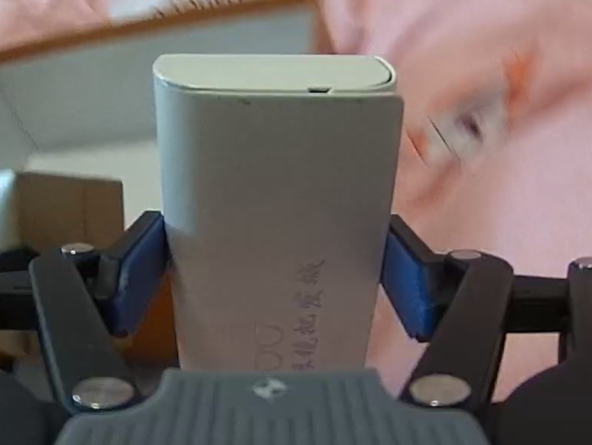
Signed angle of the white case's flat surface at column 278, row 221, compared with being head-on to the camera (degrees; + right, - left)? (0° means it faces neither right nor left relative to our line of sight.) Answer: 0
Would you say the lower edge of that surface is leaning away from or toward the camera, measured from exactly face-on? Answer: Away
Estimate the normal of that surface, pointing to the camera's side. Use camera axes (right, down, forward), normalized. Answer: (0.03, 0.43, -0.90)
